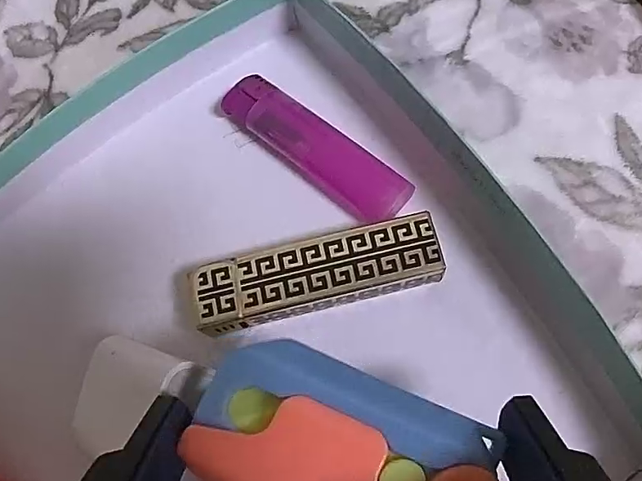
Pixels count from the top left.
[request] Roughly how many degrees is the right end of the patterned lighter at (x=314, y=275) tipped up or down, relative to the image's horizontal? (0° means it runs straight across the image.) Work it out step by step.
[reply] Ends: right (x=440, y=240); left (x=188, y=309)
Result: 15° up
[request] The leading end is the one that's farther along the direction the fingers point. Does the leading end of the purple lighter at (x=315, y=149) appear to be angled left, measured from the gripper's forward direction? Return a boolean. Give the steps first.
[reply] Ends: left (x=230, y=86); right (x=399, y=214)
Axis, right to left (right, down, forward): (-0.73, -0.62, 0.28)
Fingers: (0.04, -0.19, 0.98)
Result: true
